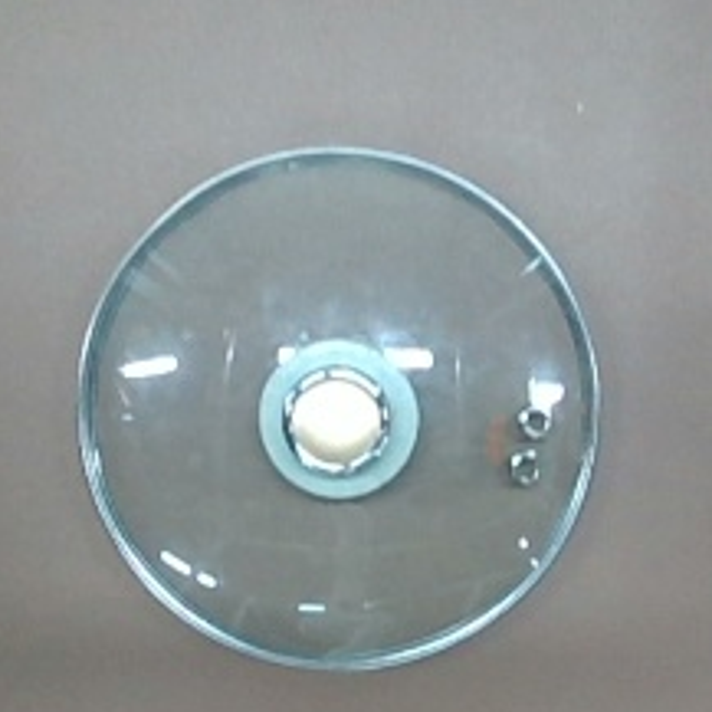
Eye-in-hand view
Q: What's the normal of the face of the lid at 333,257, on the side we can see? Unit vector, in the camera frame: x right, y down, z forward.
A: [-0.03, -0.01, -1.00]
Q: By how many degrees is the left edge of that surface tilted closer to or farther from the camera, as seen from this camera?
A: farther by 3°
